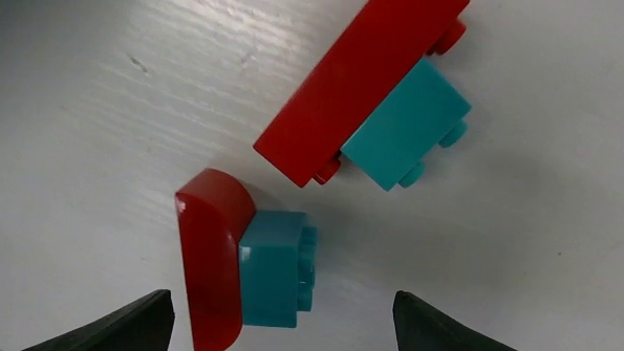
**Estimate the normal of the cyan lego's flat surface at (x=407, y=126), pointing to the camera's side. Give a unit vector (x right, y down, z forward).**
[-0.05, 0.25, -0.97]

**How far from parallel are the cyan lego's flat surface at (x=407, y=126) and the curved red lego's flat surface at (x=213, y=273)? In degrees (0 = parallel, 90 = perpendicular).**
0°

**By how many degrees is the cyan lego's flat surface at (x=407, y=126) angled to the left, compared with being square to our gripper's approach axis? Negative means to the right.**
5

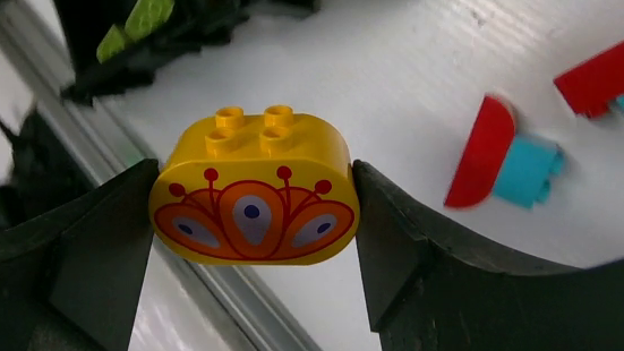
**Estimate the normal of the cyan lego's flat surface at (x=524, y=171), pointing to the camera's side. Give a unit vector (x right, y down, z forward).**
[-0.43, 0.21, -0.88]

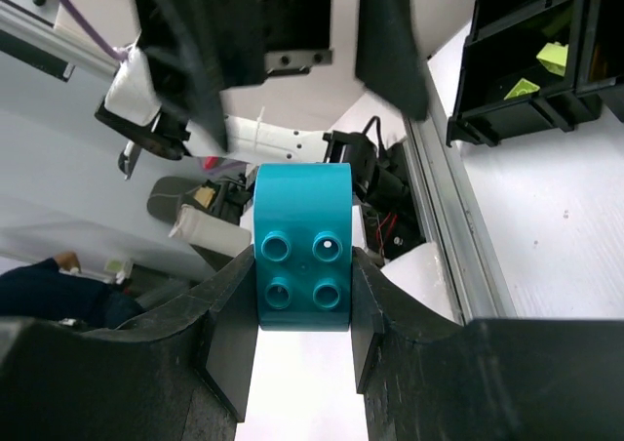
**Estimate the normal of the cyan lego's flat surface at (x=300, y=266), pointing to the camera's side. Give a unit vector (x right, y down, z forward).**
[-0.04, 0.17, -0.98]

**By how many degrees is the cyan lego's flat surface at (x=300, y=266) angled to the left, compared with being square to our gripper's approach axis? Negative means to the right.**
1

